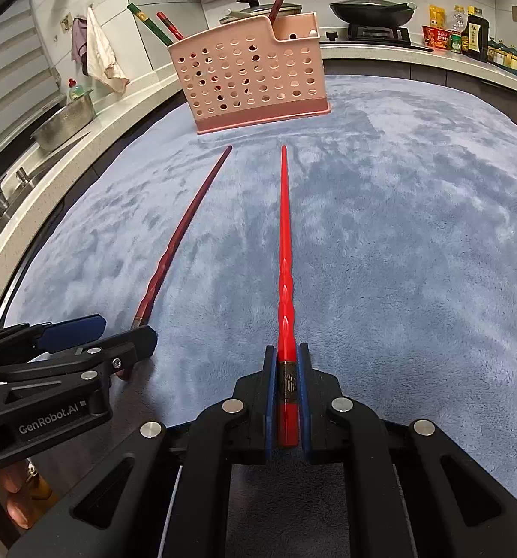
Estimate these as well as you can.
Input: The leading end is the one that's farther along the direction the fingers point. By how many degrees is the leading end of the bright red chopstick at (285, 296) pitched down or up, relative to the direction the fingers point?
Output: 41 deg up
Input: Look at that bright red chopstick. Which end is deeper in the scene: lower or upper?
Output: upper
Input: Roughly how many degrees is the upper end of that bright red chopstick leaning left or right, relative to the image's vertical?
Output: 1 deg left
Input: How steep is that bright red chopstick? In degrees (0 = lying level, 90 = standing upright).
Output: 1 deg
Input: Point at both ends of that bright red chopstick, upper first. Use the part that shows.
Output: (283, 145) and (288, 447)
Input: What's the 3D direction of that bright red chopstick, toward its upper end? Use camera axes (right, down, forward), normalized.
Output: [0.05, -0.81, 0.58]
